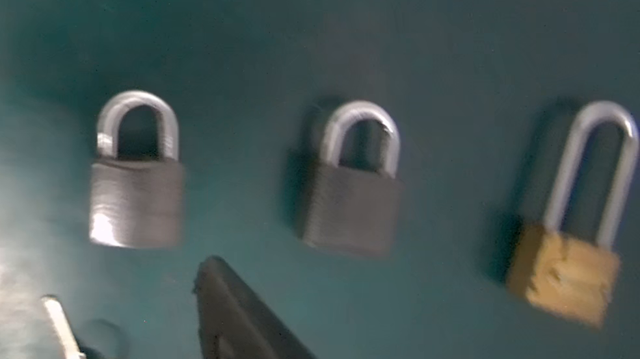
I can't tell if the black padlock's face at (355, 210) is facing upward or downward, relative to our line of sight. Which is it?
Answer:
Downward.
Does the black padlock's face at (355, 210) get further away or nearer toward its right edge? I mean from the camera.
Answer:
Further away.
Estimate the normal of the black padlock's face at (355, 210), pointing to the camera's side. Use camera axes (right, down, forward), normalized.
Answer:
x=0.53, y=0.27, z=-0.80
